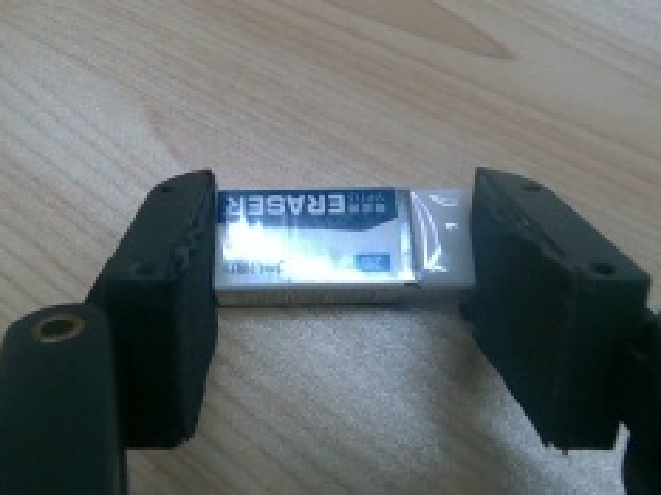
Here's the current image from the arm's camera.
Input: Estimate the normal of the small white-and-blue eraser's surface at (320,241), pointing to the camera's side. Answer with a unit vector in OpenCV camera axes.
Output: x=-0.01, y=-0.19, z=-0.98
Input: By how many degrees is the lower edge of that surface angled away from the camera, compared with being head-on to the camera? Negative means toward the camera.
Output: -12
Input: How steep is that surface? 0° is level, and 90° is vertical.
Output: 7 degrees
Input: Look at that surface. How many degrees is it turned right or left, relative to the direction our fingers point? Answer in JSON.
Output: {"direction": "left", "degrees": 6}
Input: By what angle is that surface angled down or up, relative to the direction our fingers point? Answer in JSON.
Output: {"direction": "up", "degrees": 35}
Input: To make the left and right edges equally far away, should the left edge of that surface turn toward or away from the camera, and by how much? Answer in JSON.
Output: {"turn": "toward", "degrees": 2}
